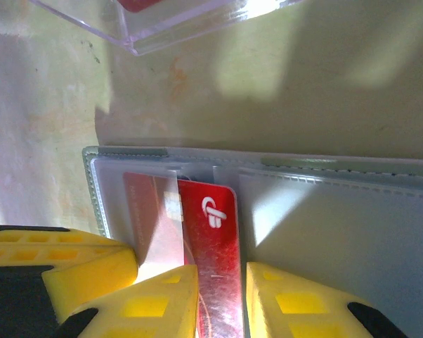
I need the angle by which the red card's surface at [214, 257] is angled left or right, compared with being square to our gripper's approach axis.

left by 34°

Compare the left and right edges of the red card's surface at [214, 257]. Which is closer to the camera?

the right edge

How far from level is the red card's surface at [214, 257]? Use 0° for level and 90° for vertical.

3°

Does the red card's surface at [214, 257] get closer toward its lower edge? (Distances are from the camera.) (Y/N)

N

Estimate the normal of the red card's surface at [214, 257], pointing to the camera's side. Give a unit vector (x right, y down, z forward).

(-0.57, 0.28, -0.77)

